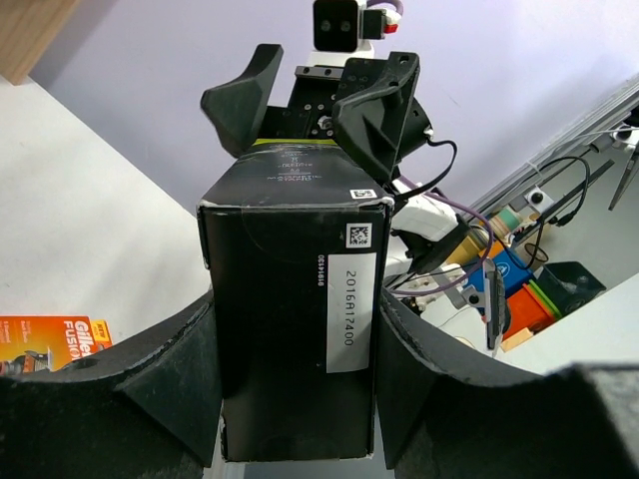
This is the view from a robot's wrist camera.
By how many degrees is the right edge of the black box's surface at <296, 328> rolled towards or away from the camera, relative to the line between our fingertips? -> Away by 3°
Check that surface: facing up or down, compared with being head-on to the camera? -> Down
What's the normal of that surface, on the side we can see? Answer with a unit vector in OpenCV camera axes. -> [0.04, 0.31, -0.95]
